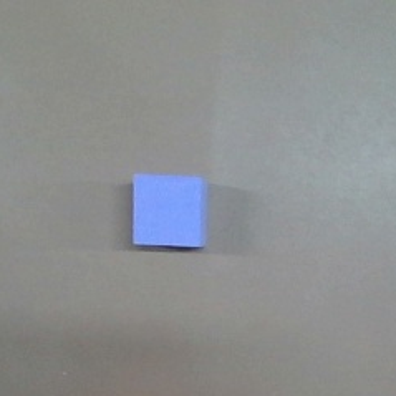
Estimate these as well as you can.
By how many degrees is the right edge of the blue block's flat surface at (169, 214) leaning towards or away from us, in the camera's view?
towards by 9°
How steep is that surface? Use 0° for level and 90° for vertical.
3°
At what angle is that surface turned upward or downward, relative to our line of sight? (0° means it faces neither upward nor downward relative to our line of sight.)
down by 1°
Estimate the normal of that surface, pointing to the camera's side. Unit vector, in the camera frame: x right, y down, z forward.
x=-0.11, y=0.00, z=-0.99
